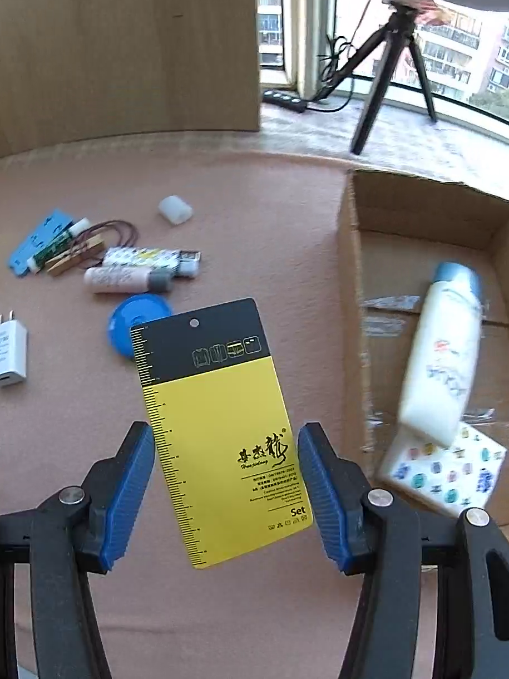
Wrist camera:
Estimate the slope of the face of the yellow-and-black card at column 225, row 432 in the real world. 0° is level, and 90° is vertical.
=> 13 degrees
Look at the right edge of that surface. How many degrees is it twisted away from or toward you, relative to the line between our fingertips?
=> 2 degrees away from me
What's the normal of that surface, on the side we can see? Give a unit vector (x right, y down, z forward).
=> x=0.11, y=-0.23, z=-0.97
